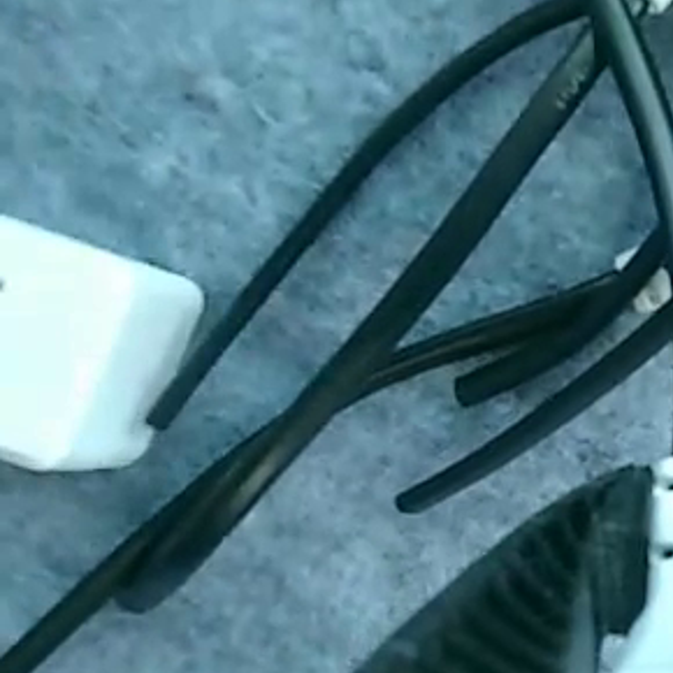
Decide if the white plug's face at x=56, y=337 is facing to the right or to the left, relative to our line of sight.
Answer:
Left.
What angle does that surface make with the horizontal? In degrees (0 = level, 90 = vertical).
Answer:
3 degrees.
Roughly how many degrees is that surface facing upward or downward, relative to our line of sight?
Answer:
Down by 6 degrees.
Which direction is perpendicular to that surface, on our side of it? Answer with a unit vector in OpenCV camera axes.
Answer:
(-0.28, 0.09, -0.96)
